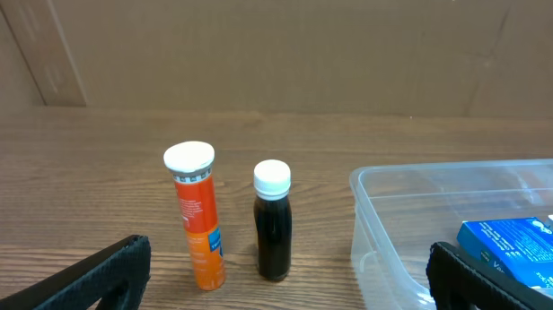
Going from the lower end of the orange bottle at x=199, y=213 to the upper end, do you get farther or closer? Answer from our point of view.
Closer.
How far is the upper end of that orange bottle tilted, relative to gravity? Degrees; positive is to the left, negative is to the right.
-1
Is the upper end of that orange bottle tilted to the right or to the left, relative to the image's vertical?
Left.
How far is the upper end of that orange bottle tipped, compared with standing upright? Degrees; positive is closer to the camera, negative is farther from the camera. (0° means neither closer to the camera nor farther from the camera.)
1
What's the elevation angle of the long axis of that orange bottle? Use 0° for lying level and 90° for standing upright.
89°.
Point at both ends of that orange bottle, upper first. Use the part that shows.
x=187, y=141 and x=211, y=289
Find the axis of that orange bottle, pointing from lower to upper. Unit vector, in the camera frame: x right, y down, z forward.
(0.02, -0.85, -0.53)
